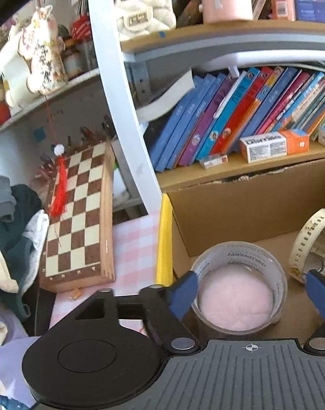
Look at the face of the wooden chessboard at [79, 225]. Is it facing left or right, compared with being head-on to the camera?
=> Left
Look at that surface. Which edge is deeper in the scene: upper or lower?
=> Upper
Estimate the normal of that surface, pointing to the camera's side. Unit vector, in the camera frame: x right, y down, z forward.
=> [-0.30, -0.49, -0.82]
